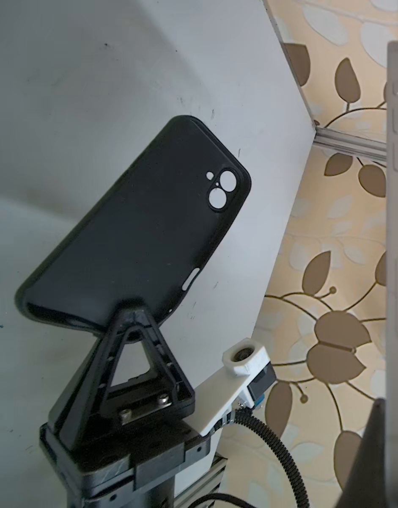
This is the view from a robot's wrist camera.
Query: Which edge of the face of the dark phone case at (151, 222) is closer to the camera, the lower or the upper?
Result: The upper edge.
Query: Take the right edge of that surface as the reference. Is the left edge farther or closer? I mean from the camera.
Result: Closer.
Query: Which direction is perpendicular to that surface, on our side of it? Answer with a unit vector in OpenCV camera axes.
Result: [0.40, 0.40, -0.82]
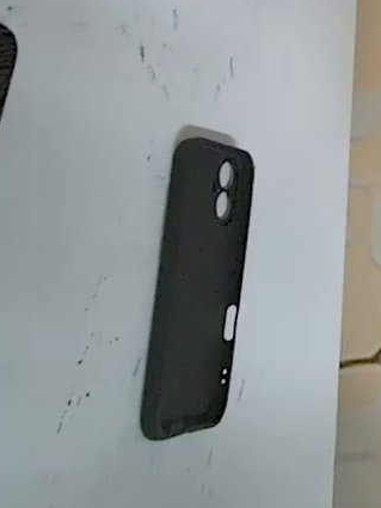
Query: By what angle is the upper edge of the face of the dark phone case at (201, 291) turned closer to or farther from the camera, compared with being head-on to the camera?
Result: 0 deg.
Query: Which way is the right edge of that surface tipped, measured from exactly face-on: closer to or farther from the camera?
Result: Farther from the camera.
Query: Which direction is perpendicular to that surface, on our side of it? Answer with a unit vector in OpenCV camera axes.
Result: [0.86, -0.01, -0.52]
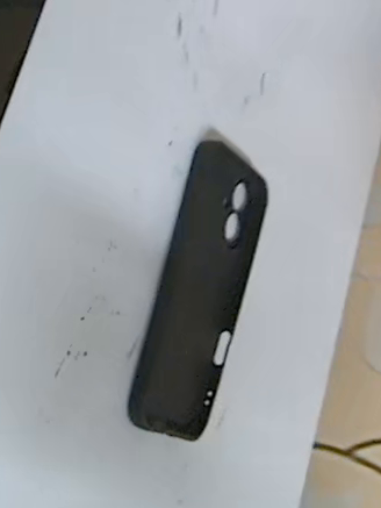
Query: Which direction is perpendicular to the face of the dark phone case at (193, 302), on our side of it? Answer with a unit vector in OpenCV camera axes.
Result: [0.83, 0.12, -0.54]
